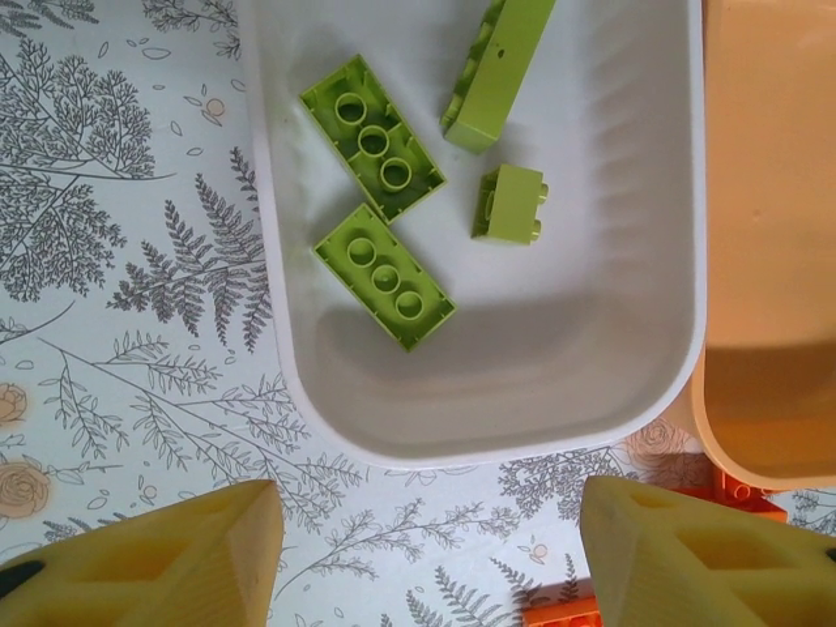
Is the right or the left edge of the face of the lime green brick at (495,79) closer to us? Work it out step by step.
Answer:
Normal (right, down, forward): [0.16, 0.11, -0.98]
Result: Left
